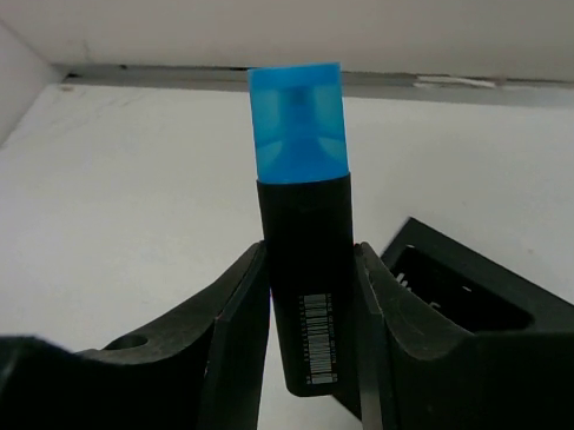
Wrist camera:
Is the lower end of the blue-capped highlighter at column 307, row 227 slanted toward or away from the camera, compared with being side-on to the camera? Away from the camera
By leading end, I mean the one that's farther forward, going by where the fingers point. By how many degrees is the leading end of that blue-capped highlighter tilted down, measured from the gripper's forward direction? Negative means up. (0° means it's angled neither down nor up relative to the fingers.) -55
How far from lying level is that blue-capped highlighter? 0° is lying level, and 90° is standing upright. 45°
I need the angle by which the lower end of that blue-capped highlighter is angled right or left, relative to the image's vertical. Right by 4°
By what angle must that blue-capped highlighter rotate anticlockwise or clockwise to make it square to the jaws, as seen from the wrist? Turn it clockwise by 2°
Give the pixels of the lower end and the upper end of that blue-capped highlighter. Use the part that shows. column 318, row 395 and column 297, row 65
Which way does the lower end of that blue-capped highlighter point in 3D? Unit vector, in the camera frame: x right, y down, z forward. x=0.07, y=0.95, z=0.30
